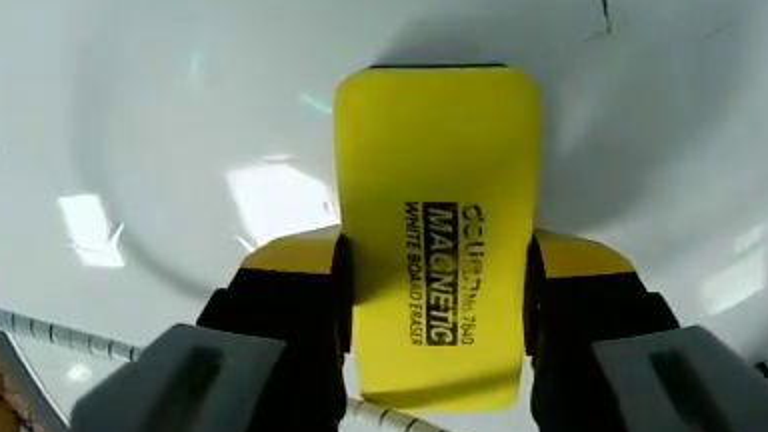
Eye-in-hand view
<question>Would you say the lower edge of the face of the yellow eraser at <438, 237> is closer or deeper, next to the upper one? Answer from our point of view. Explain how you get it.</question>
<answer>Normal (right, down, forward): [-0.13, 0.30, -0.95]
Result: Deeper</answer>
